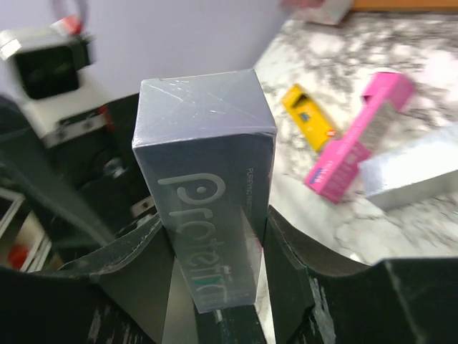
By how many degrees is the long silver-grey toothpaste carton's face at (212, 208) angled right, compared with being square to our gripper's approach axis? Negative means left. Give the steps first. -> Normal (right, down, forward): [0.11, 0.74, -0.67]
Fingers: [0.00, -0.76, 0.65]
Result: 6
